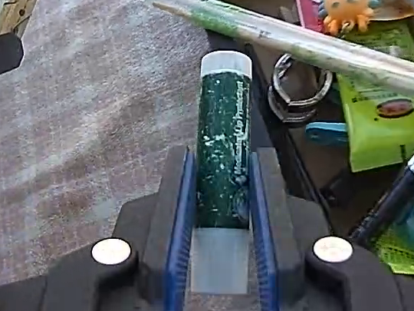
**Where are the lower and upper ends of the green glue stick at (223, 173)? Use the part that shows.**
(221, 294) and (226, 51)

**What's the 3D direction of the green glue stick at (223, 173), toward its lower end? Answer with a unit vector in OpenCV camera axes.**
(-0.03, 0.97, -0.22)

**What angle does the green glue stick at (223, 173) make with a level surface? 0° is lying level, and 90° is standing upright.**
6 degrees

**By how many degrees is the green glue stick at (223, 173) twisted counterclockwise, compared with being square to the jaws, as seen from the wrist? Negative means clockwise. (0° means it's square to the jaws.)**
-1

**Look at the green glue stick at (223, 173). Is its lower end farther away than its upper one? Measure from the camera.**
Nope

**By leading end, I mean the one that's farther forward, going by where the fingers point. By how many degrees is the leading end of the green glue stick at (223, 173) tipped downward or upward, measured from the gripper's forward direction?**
48 degrees upward

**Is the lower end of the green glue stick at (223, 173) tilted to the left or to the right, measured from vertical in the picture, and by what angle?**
1 degree to the left

